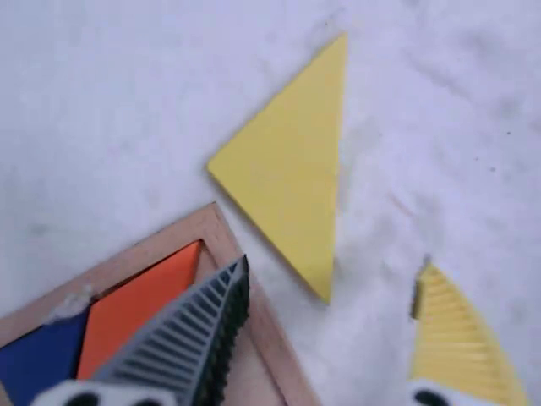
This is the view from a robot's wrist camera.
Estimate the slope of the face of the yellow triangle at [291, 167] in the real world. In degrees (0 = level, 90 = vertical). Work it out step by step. Normal (right, down, forward): [-0.05, 0.05, -1.00]
Up: [-0.07, 0.08, -0.99]
Result: 2°
